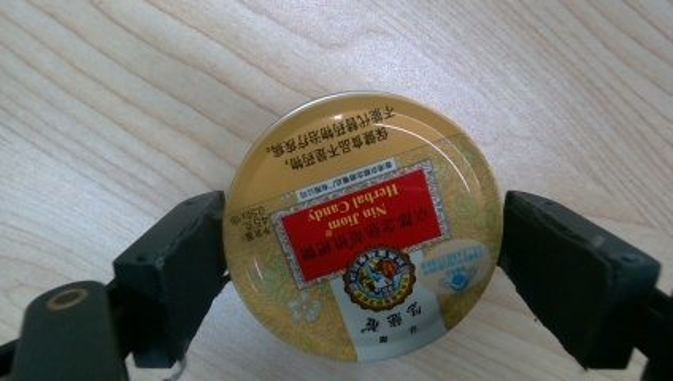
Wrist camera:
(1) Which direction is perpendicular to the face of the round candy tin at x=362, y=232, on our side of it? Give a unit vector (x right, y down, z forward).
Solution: x=0.05, y=0.19, z=-0.98
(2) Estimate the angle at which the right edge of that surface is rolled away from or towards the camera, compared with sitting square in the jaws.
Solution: away by 2°
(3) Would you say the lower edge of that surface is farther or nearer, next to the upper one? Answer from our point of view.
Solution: farther
